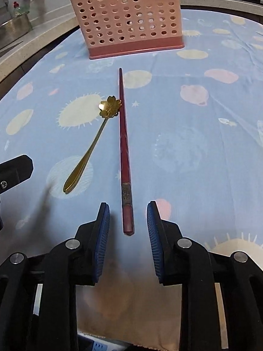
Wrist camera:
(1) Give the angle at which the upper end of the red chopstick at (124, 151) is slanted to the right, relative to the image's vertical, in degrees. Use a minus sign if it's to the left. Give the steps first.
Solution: Ends: upper (120, 68); lower (128, 235)
Result: -3
